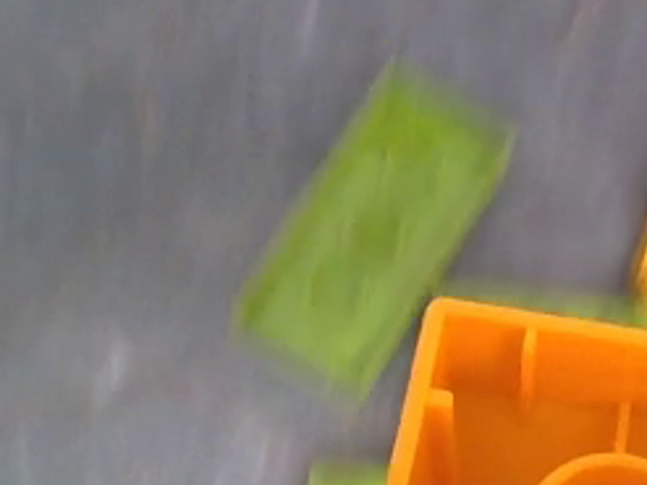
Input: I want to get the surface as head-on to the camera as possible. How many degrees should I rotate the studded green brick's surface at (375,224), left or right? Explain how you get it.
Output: Normal (right, down, forward): x=-0.07, y=-0.11, z=-0.99
Result: Turn it right by 1 deg
